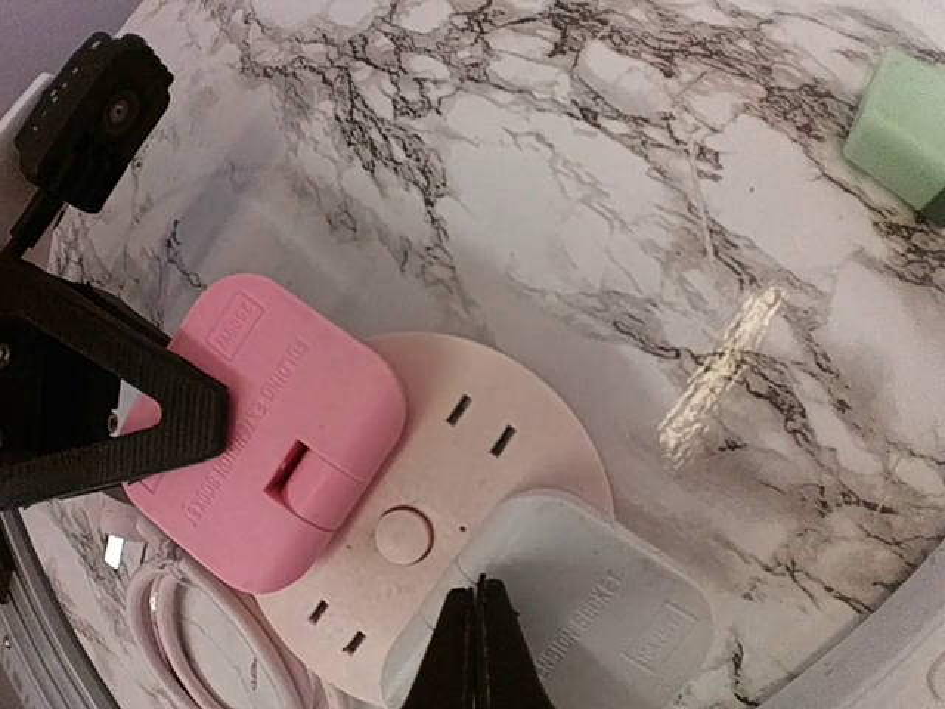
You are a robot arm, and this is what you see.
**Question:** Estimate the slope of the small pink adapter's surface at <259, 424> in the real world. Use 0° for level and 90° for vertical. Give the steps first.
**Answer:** Normal (right, down, forward): x=0.04, y=-0.11, z=-0.99
Up: x=-0.29, y=-0.15, z=-0.95
Result: 20°

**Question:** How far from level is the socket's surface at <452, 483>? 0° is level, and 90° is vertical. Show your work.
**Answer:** Normal (right, down, forward): x=-0.19, y=-0.15, z=-0.97
Up: x=-0.29, y=-0.15, z=-0.95
Result: 6°

